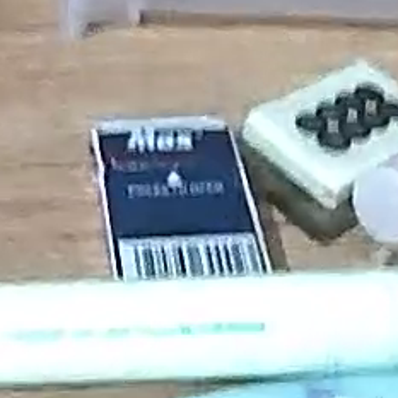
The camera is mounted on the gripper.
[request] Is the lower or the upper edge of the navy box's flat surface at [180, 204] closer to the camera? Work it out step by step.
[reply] Normal (right, down, forward): (0.09, -0.72, -0.69)
Result: Lower
